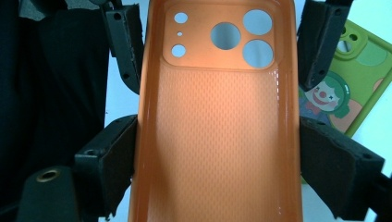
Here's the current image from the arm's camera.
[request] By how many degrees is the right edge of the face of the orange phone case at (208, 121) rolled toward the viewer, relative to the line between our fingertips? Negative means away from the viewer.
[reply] 1
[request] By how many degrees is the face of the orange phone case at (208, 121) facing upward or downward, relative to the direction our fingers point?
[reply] up by 31 degrees
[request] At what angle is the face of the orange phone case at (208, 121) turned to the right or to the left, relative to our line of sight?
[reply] right by 3 degrees
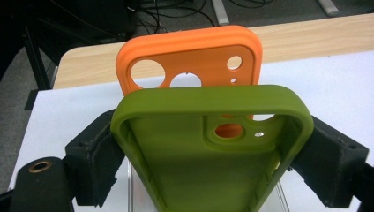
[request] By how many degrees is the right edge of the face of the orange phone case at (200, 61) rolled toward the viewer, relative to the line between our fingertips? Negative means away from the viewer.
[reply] -3
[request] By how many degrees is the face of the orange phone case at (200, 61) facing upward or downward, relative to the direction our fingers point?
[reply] down by 20 degrees
